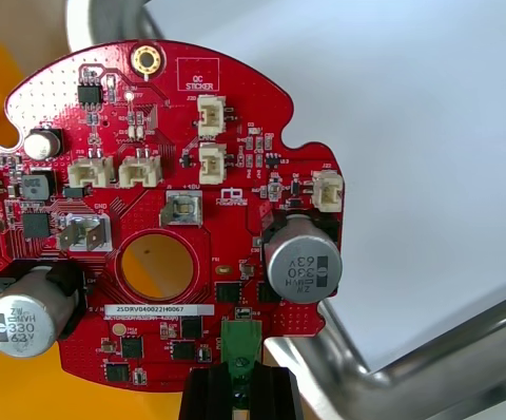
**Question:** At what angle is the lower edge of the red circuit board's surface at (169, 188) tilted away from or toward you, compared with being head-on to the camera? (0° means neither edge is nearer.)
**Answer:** away by 15°

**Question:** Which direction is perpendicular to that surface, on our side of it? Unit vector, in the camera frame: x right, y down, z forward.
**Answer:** x=0.06, y=0.30, z=-0.95

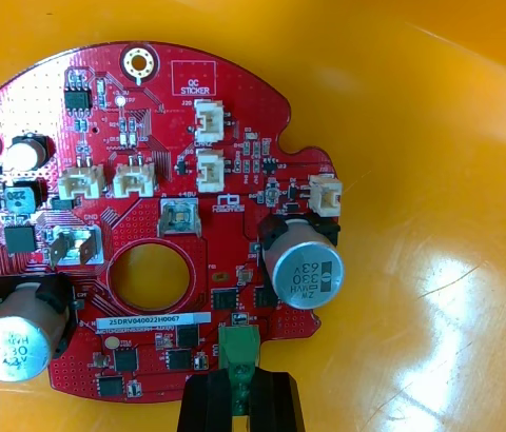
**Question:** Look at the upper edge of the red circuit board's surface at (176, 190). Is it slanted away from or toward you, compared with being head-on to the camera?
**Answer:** toward

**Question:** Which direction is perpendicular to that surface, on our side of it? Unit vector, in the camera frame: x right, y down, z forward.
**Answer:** x=0.17, y=0.27, z=-0.95

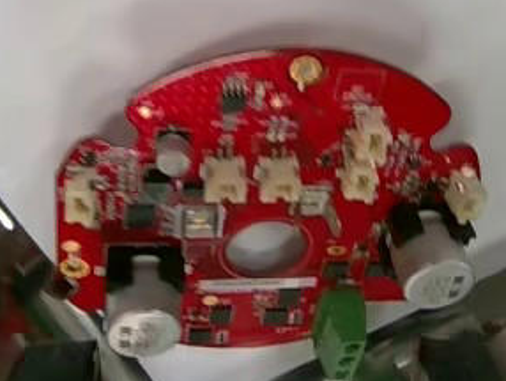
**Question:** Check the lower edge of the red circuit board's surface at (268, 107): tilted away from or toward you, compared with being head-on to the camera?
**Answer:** away

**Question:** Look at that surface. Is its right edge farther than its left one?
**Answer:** yep

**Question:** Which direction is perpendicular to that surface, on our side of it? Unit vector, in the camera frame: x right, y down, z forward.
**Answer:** x=0.15, y=0.69, z=-0.71

